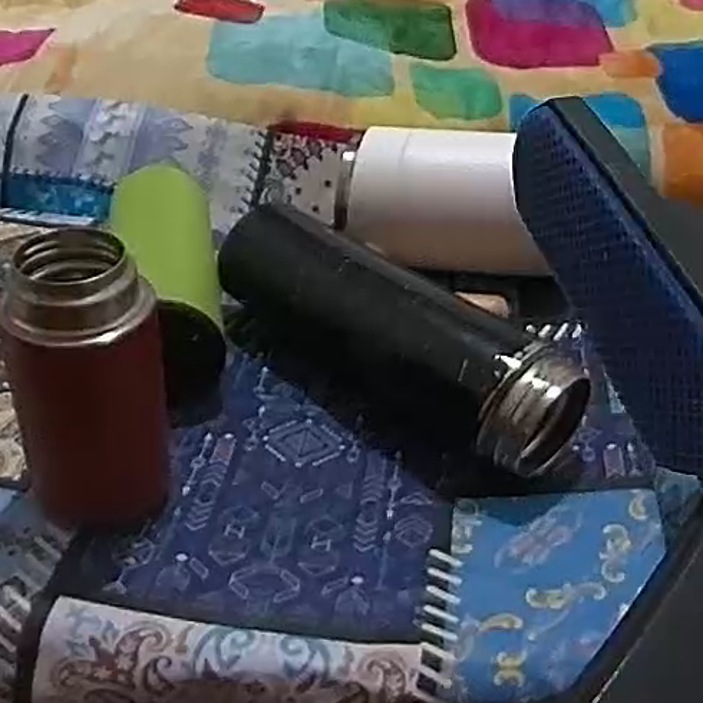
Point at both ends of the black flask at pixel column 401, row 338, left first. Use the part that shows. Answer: column 230, row 232 and column 575, row 435
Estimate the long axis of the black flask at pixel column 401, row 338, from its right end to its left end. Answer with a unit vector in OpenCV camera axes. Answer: (-0.68, -0.48, 0.56)
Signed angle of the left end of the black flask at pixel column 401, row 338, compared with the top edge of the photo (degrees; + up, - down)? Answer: 31
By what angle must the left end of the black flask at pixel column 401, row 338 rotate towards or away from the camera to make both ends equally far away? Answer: Turn it 34° towards the camera.
